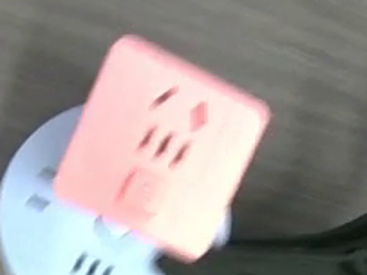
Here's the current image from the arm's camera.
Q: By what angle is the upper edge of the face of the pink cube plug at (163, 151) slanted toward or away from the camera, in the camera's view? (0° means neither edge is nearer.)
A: Away by 4°.
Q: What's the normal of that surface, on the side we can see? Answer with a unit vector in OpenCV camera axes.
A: x=0.17, y=-0.09, z=-0.98
